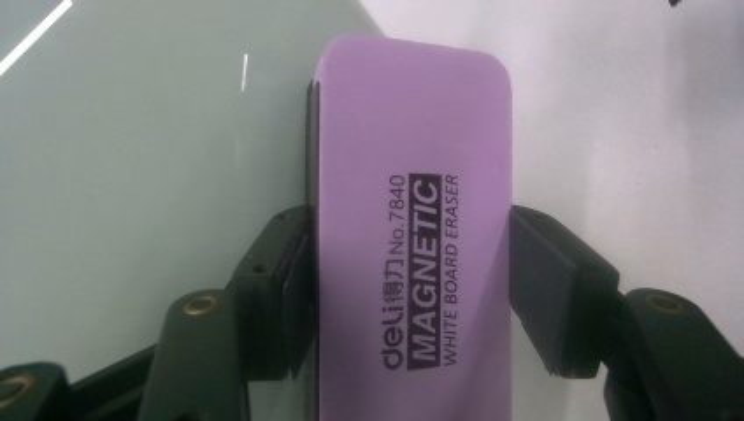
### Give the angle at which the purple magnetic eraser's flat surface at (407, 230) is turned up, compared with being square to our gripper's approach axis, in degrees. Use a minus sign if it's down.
23

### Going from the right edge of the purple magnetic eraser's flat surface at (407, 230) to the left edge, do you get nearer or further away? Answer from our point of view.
nearer

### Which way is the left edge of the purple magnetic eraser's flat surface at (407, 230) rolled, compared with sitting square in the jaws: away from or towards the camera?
towards

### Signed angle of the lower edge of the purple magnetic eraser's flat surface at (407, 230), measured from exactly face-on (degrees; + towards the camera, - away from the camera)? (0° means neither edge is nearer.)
2

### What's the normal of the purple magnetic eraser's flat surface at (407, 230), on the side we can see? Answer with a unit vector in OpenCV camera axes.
[0.20, -0.09, -0.98]

